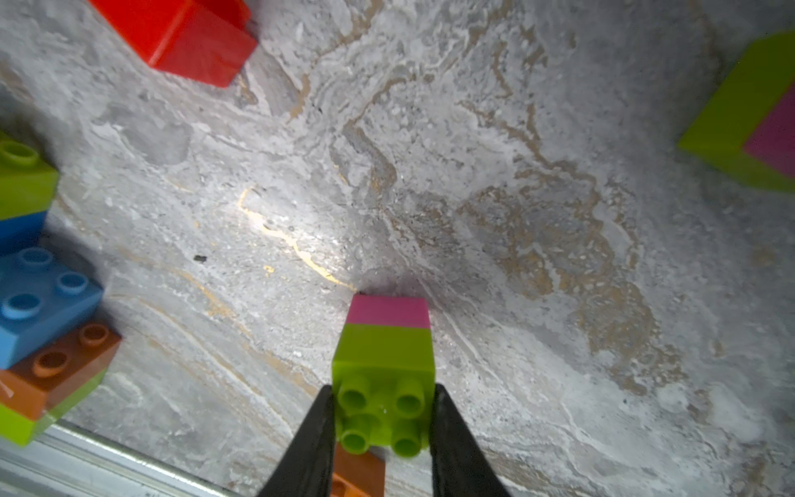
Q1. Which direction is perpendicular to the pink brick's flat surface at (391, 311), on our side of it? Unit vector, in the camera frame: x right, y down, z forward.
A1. (0.06, -0.92, -0.38)

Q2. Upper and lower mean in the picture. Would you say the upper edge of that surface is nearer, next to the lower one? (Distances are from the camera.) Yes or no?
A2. No.

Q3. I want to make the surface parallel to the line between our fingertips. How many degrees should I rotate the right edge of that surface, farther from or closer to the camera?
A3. Turn it closer to the camera by 2°.

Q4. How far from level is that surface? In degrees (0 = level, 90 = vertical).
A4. 88°.

